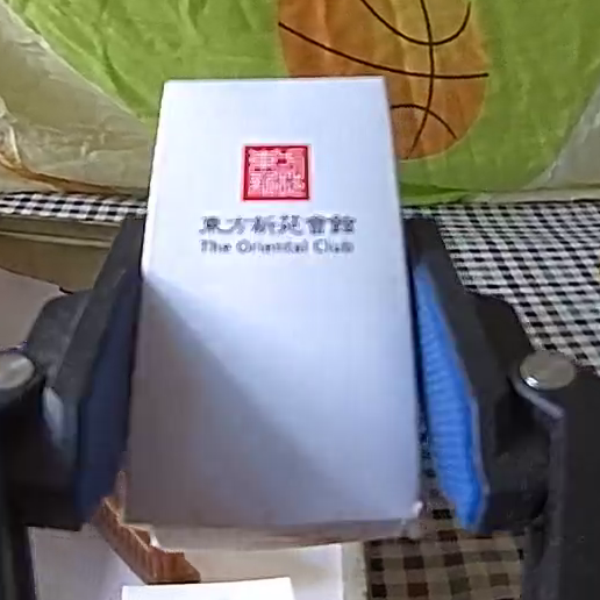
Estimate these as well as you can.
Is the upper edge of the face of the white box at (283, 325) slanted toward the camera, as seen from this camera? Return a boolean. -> false
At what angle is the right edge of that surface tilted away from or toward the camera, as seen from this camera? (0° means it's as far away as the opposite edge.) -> toward the camera by 1 degree
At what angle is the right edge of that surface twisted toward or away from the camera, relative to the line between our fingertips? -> toward the camera by 3 degrees
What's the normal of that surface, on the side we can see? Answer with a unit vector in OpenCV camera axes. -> [0.00, -0.35, -0.94]
